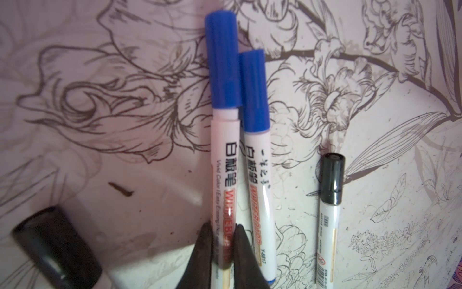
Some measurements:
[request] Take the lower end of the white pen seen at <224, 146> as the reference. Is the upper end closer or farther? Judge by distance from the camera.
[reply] closer
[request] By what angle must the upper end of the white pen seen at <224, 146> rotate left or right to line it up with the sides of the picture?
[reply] 0 degrees
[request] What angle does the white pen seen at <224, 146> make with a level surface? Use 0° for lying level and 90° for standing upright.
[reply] 2 degrees
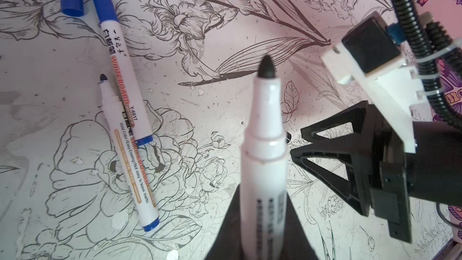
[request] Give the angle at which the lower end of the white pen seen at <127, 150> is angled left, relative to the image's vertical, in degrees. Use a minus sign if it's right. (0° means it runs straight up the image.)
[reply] -18
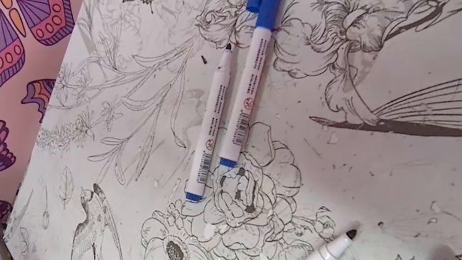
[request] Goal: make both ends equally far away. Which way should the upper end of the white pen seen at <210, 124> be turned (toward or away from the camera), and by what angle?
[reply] turn it toward the camera by 6 degrees
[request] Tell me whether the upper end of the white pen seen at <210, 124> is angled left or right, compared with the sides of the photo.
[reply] right
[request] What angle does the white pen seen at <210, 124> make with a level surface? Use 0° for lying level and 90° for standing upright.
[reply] 1 degree
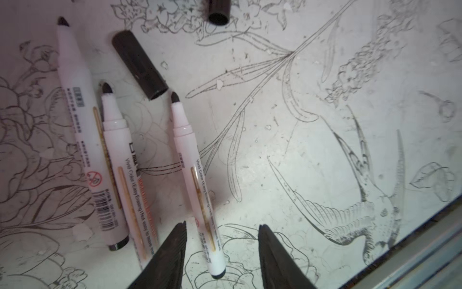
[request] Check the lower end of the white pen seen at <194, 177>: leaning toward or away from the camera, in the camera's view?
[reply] away from the camera
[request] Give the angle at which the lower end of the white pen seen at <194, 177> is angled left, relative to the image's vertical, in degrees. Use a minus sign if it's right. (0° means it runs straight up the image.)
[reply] -14
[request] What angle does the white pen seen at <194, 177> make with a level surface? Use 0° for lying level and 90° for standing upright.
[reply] 2 degrees
